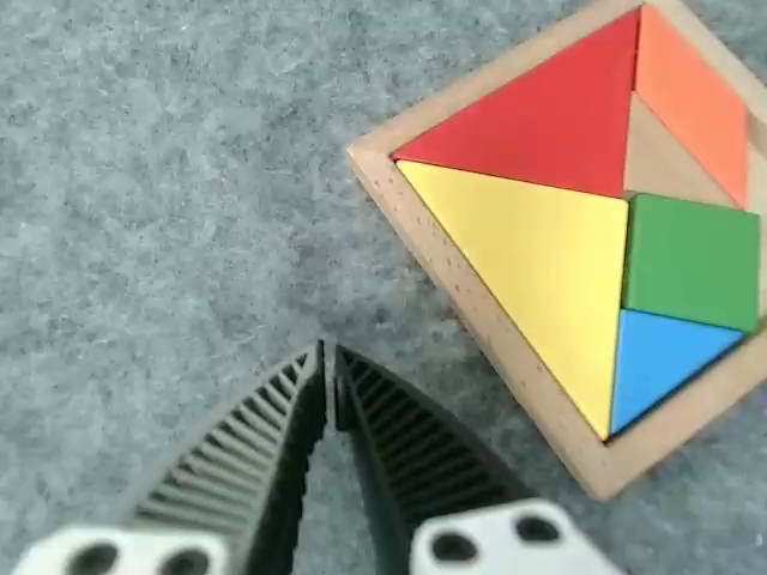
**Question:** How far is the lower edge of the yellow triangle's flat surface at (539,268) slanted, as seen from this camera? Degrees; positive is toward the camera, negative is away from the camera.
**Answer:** 18

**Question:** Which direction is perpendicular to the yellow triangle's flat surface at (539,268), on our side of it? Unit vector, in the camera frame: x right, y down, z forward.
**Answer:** x=0.00, y=-0.27, z=-0.96

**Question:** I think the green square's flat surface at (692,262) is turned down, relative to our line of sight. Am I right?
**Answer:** no

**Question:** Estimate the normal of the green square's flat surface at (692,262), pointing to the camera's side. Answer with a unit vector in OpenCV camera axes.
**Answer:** x=0.00, y=-0.25, z=-0.97

